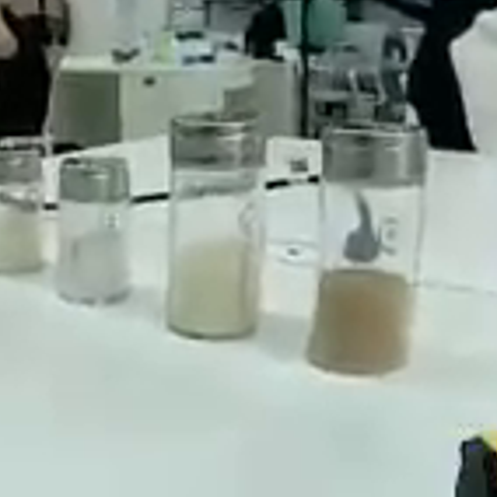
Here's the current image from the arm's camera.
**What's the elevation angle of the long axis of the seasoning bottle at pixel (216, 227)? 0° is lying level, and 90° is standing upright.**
89 deg

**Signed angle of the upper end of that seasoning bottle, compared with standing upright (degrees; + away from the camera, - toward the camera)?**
1

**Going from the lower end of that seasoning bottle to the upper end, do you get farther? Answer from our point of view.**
no

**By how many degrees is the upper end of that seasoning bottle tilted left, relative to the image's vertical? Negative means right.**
-2

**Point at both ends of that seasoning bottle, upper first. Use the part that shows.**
(218, 117) and (211, 338)

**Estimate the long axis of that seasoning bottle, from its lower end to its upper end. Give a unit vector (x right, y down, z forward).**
(0.04, -0.96, -0.26)

